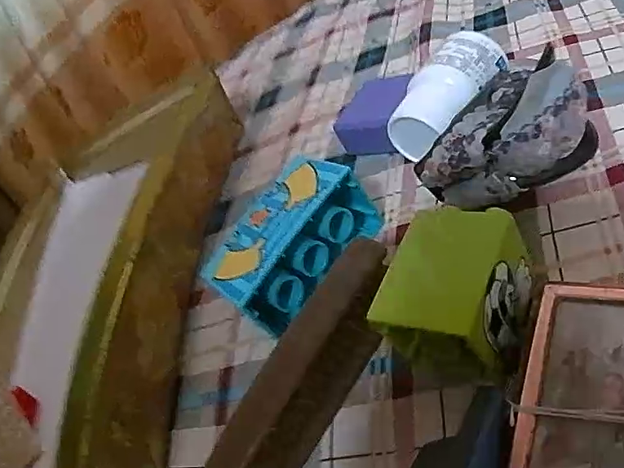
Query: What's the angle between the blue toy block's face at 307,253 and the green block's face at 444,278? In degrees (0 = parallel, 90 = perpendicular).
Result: 90°
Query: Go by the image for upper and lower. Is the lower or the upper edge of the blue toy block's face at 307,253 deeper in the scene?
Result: lower
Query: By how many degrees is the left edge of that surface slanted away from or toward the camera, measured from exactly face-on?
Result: 36° toward
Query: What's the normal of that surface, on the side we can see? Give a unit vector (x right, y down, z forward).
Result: (0.57, 0.27, -0.78)
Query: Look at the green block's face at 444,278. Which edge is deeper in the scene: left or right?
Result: left
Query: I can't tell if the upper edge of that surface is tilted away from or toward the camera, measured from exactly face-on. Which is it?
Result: away
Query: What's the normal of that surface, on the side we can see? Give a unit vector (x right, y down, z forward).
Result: (-0.54, -0.61, -0.59)
